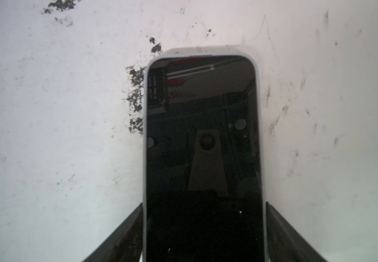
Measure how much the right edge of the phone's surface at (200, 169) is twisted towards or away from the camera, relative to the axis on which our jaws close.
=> 0 degrees
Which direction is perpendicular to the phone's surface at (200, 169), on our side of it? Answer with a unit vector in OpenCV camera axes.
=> x=-0.12, y=-0.06, z=-0.99
